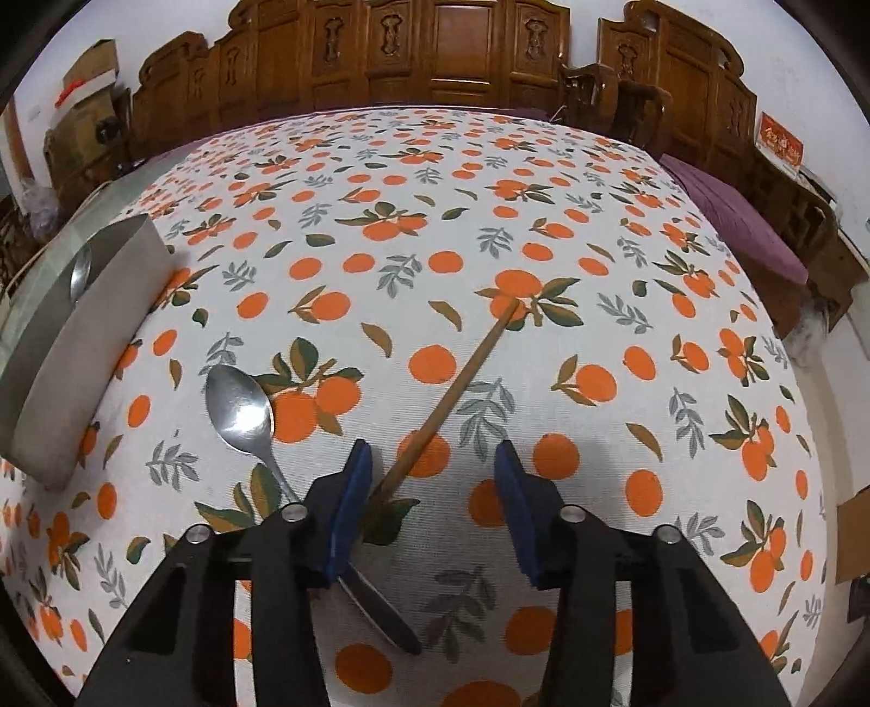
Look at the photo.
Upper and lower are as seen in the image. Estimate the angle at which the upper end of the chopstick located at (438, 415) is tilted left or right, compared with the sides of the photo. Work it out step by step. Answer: Ends: upper (517, 299); lower (356, 529)
Result: 35 degrees right
